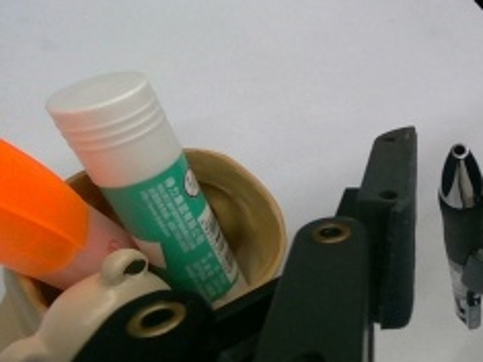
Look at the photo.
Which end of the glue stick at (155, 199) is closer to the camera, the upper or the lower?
Upper.
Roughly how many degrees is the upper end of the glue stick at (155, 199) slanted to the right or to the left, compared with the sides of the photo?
31 deg left.
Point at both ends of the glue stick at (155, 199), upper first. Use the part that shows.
(83, 80) and (220, 306)
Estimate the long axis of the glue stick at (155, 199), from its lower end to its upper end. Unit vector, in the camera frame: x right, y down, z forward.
(-0.34, -0.81, -0.48)
